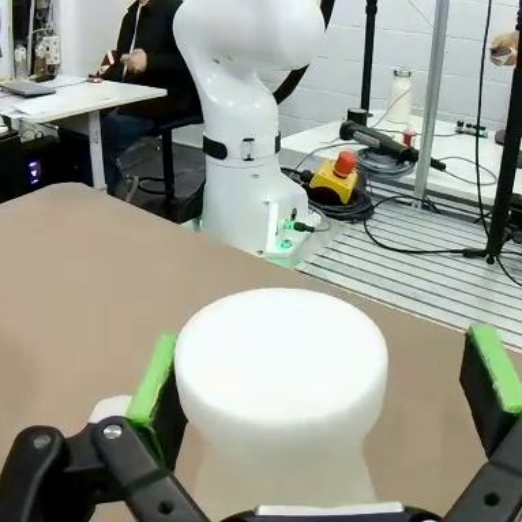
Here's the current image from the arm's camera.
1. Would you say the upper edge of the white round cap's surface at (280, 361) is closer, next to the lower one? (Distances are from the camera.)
nope
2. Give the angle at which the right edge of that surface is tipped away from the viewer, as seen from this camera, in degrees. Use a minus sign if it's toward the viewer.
1
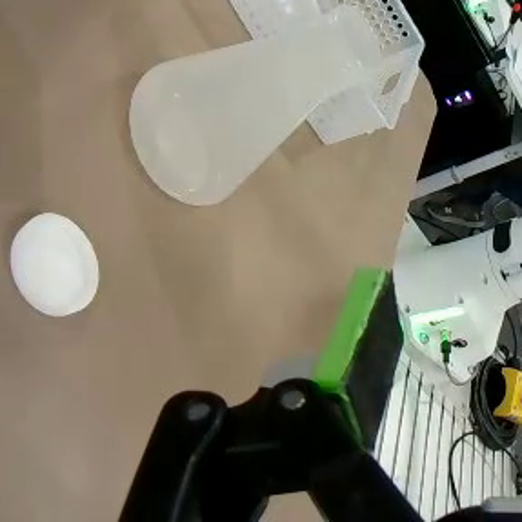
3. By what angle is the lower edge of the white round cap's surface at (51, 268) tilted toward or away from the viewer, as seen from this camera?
18 degrees toward the viewer
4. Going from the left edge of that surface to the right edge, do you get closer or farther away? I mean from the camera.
farther away
